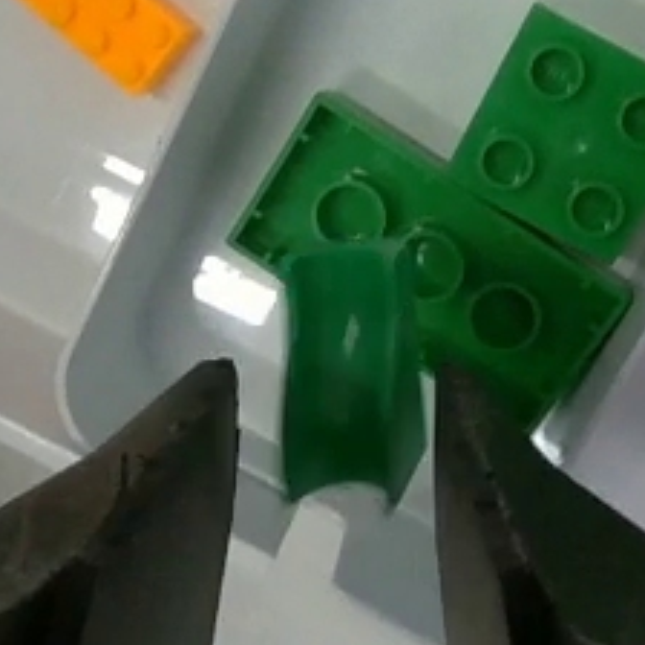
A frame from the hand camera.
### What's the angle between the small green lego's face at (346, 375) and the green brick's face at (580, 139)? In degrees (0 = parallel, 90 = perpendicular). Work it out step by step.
Normal (right, down, forward): (-0.26, -0.01, -0.97)
Other normal: (-0.19, 0.25, -0.95)
Result: 15°

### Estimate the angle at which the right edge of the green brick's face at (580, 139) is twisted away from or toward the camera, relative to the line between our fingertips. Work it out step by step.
Normal (right, down, forward): (-0.19, 0.25, -0.95)
Line between the fingertips: (1.00, 0.00, -0.05)
Result: Toward the camera by 8°

